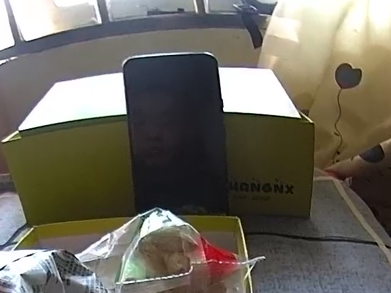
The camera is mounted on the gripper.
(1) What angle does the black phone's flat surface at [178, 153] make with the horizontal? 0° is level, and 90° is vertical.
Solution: 70 degrees
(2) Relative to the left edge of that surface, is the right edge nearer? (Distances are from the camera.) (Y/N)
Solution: Y
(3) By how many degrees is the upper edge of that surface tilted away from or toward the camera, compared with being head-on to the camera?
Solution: 5 degrees away
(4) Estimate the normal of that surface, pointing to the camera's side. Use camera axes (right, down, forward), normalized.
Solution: x=-0.10, y=-0.11, z=-0.99
